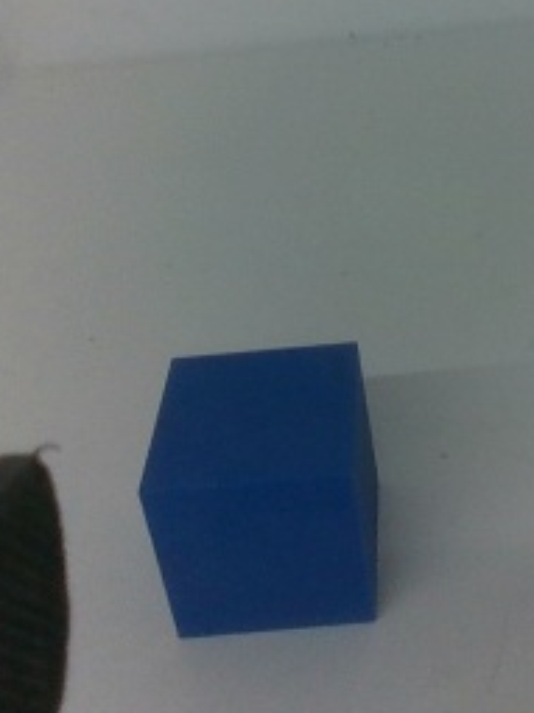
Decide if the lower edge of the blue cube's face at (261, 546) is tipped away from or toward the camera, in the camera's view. Away from the camera
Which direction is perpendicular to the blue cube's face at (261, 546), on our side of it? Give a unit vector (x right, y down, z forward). [-0.03, 0.63, -0.78]
